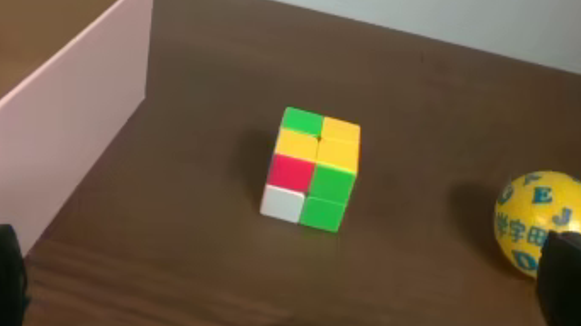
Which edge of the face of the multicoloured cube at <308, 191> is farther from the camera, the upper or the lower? lower
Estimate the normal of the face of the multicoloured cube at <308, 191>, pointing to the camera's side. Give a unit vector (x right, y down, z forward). [-0.15, 0.62, -0.77]
